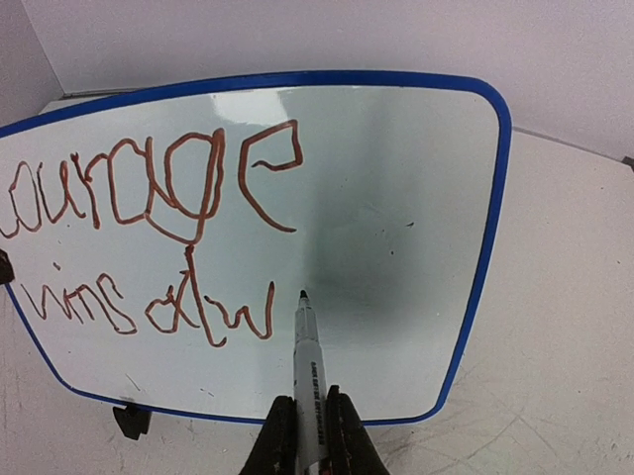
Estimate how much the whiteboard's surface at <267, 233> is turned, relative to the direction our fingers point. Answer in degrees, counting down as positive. 0
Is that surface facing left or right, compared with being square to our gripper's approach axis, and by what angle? Left by 3 degrees
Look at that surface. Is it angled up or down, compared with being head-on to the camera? Down
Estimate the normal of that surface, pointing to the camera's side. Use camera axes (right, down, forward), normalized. (-0.03, 0.44, -0.90)
